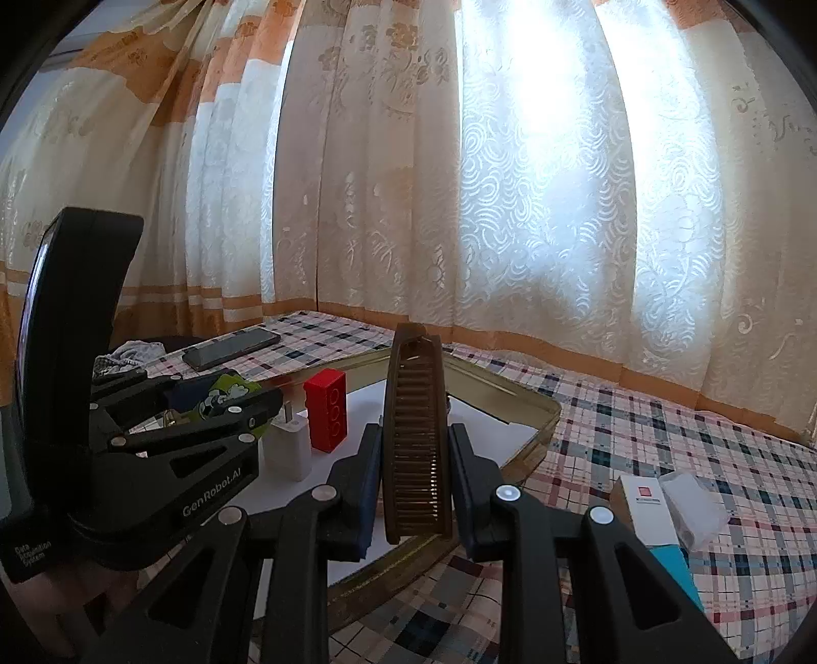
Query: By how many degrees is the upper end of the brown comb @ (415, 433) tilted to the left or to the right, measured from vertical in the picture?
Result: 0°
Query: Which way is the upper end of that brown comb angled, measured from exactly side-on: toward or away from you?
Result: Away from me
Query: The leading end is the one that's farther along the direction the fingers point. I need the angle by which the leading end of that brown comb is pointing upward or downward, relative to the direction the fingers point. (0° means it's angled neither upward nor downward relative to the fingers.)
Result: 38° upward
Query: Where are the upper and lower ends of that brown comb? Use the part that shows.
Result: (415, 322) and (416, 544)
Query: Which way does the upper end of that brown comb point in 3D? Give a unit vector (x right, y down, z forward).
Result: [0.01, -0.76, 0.65]
